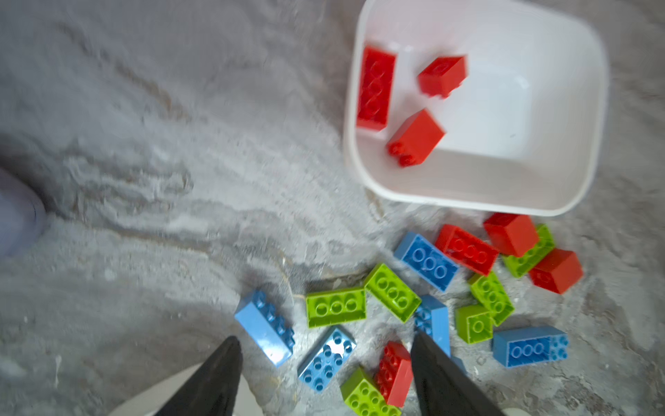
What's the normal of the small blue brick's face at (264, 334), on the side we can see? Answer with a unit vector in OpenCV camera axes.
(0.22, 0.07, -0.97)

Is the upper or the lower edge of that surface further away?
Lower

